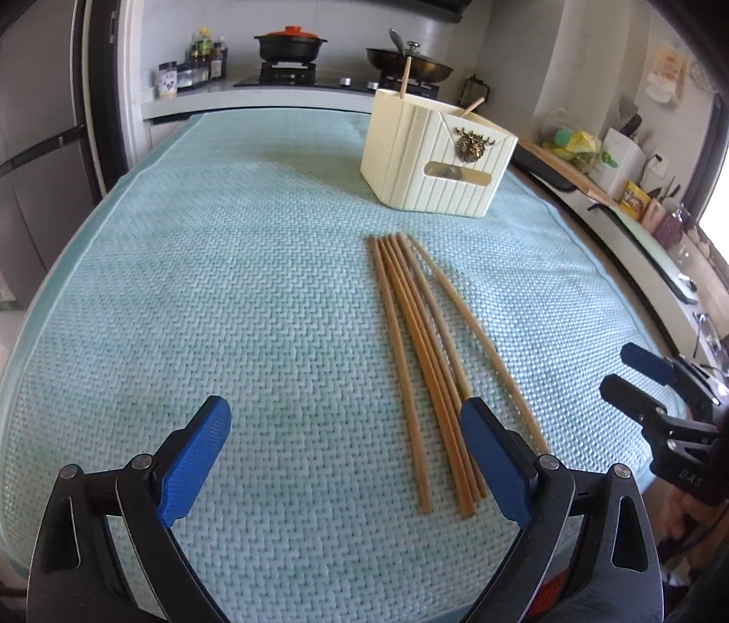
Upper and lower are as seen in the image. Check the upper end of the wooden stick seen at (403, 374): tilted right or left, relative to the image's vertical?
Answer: left
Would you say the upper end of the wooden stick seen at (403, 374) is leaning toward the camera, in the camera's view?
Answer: nope
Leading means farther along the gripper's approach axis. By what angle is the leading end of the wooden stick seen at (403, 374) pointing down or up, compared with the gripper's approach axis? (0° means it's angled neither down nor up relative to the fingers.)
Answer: up by 35°
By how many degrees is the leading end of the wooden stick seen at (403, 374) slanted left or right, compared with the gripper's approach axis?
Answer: left by 5°
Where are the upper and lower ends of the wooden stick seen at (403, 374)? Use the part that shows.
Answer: (372, 236) and (426, 513)
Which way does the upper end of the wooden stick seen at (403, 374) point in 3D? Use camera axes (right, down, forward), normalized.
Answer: [-0.11, -0.75, 0.65]
